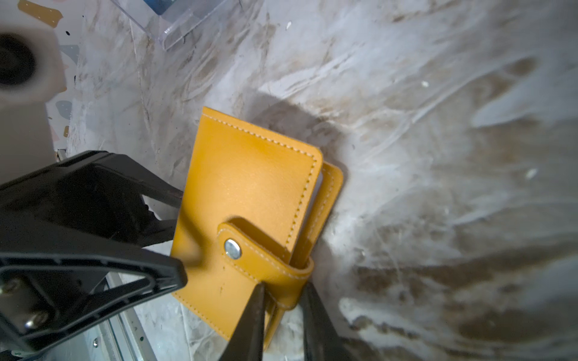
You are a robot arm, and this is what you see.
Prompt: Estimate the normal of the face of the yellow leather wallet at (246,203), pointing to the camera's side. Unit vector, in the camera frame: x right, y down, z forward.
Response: [-0.40, 0.08, -0.91]

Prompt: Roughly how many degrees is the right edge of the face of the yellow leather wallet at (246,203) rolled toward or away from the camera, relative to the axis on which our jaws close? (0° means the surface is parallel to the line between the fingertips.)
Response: 25° toward

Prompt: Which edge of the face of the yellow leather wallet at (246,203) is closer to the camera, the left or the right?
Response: right

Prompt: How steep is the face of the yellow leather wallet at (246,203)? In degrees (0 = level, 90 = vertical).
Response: 12°

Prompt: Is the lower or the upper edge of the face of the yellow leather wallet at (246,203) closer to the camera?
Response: upper

